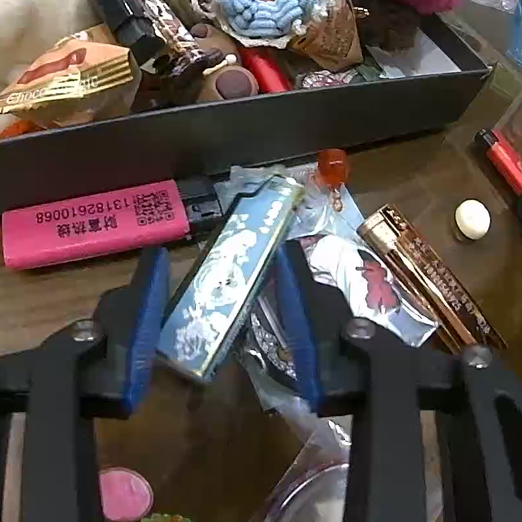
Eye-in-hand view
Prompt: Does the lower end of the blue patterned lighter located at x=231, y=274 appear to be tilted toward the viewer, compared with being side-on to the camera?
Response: Yes

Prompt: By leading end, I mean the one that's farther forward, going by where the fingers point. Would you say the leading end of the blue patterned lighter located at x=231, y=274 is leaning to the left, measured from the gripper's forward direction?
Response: No

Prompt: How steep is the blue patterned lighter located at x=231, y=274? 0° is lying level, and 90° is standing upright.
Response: 3 degrees

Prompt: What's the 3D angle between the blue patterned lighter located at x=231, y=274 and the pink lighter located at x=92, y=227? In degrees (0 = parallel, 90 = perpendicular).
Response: 42 degrees

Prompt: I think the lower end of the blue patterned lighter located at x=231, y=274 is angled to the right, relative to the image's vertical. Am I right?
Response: No

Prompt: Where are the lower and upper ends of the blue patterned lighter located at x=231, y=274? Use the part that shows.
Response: x=176, y=371 and x=283, y=174

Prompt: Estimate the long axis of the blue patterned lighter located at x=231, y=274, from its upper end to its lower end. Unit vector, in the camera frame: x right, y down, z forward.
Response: (-0.41, 0.83, -0.39)

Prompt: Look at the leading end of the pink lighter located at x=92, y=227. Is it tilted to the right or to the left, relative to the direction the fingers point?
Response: Right

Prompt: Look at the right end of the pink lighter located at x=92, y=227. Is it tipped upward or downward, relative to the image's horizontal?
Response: Up

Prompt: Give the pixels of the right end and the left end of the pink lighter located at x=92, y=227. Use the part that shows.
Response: x=184, y=203 and x=0, y=248

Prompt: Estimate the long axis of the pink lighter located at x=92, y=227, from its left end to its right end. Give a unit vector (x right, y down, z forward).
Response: (0.89, -0.31, 0.33)

